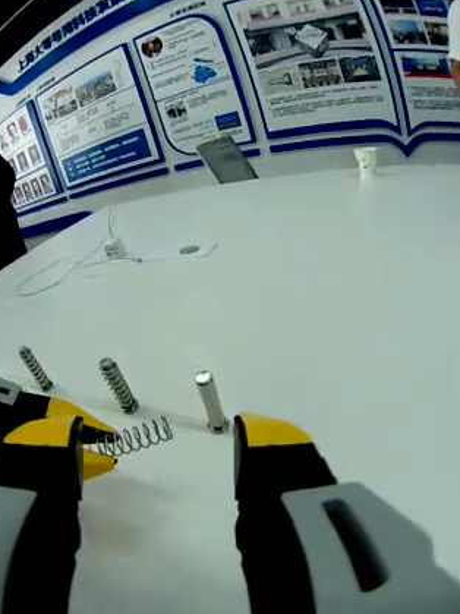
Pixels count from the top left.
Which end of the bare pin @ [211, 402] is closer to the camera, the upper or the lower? upper
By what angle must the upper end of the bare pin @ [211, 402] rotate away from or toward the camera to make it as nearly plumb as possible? 0°
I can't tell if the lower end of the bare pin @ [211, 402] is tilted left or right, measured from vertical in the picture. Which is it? right
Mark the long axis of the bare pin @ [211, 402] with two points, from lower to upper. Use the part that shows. [220, 433] and [201, 370]
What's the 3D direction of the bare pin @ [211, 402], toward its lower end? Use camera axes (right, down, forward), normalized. (0.18, 0.83, 0.53)
